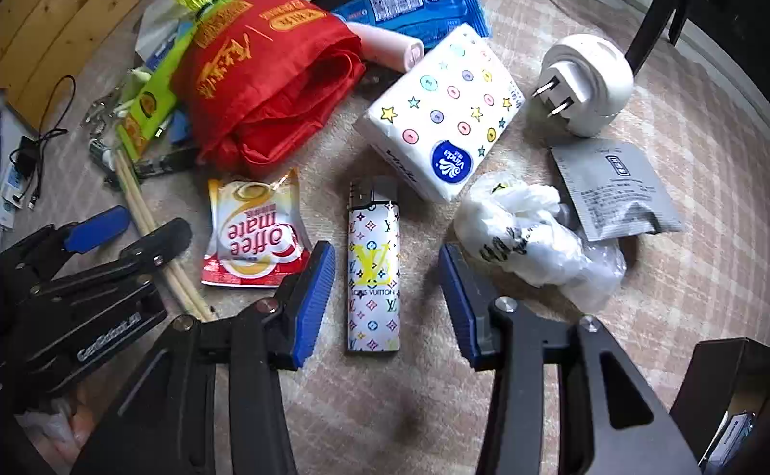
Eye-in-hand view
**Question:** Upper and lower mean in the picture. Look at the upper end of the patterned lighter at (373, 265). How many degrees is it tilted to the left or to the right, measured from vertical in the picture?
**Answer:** left by 1 deg

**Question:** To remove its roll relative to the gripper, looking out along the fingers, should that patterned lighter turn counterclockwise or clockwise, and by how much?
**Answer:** turn it CW by 1 deg

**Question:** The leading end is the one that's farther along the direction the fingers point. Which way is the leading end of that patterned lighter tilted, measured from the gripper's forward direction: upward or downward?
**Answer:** up

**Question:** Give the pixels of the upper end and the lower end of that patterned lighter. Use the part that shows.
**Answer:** (373, 175) and (374, 353)

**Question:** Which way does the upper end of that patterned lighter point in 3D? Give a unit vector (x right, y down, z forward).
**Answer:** x=-0.02, y=-0.98, z=0.21

